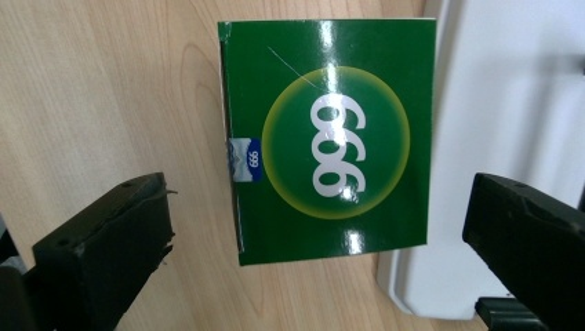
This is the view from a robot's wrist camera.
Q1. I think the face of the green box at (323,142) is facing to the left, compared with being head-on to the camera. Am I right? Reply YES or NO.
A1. NO

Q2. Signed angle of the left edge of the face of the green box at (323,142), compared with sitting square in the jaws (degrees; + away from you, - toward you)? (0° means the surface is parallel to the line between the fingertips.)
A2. -8

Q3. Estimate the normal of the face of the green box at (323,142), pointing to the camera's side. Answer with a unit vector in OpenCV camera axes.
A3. x=0.14, y=0.20, z=-0.97

